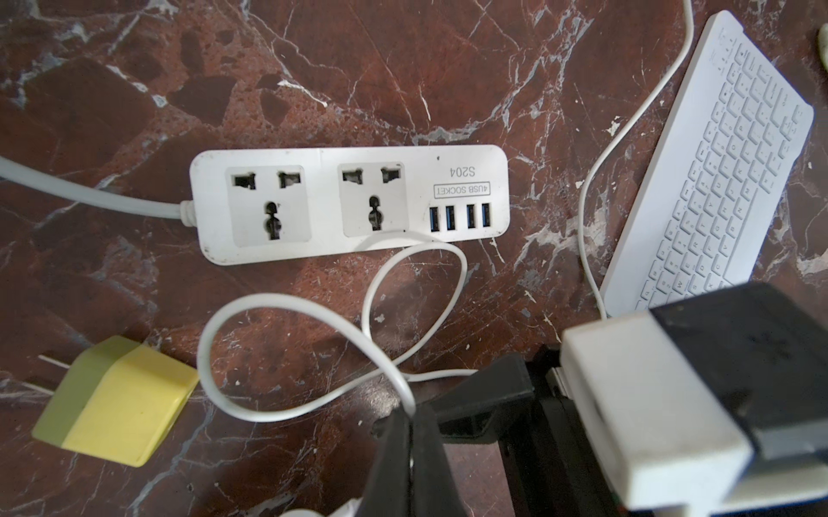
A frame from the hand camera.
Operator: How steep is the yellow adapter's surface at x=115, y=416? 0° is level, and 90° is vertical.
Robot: 2 degrees
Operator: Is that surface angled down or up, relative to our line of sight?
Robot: down
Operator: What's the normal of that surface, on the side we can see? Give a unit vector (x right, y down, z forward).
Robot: (0.29, 0.10, -0.95)
